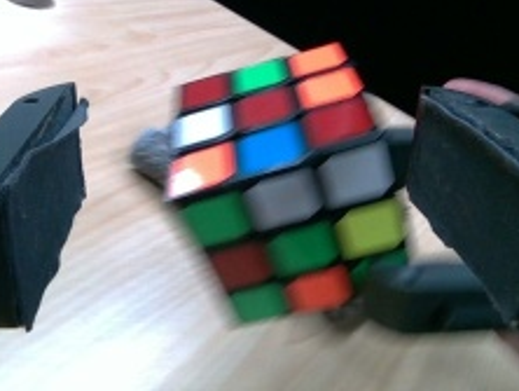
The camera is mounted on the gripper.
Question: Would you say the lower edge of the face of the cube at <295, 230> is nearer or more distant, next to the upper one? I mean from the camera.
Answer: more distant

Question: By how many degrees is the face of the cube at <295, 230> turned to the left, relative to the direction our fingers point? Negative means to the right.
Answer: -6

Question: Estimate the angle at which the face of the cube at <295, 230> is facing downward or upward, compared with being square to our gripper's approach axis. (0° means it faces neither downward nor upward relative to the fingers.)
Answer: down by 4°

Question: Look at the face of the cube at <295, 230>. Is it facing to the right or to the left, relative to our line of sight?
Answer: right

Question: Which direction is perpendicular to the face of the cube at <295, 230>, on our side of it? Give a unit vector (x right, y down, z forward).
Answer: [0.21, 0.51, -0.83]

